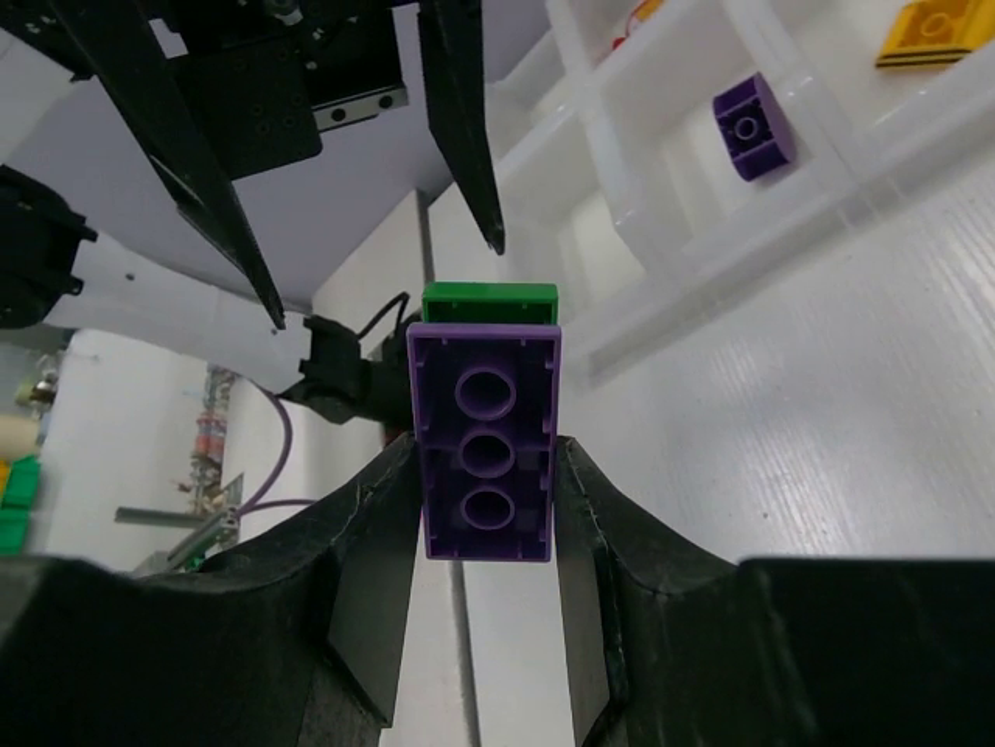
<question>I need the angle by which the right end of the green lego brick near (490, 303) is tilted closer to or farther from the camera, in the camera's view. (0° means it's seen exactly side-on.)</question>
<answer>1° farther</answer>
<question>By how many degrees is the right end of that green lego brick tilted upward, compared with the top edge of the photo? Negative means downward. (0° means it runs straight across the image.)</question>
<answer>0</answer>
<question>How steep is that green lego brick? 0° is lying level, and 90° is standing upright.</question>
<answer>49°</answer>
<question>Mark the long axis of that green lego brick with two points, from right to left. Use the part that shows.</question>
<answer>(557, 303) and (423, 303)</answer>
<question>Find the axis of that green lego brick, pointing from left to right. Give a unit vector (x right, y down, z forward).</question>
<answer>x=1.00, y=-0.01, z=0.03</answer>
